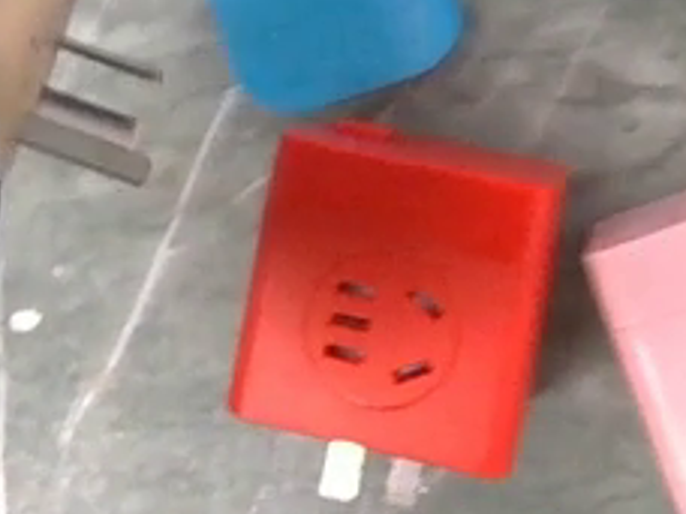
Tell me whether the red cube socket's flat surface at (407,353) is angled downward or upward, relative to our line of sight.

down

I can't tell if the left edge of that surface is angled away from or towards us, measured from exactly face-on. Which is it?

away

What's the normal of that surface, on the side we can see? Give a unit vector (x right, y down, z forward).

(-0.23, 0.14, -0.96)

